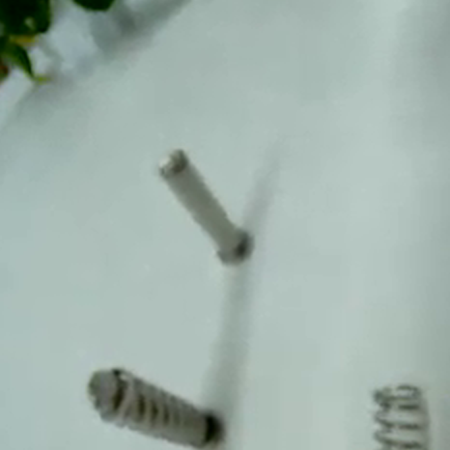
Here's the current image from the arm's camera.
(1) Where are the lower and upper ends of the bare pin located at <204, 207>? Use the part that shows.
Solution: <244, 258> and <166, 156>
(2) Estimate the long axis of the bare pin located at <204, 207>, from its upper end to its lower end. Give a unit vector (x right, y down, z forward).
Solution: [0.45, 0.57, 0.68]
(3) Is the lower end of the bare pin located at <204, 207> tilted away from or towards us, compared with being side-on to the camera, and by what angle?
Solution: 41° away
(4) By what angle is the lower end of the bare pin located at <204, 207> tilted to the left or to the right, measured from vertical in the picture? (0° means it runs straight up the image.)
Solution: 38° right
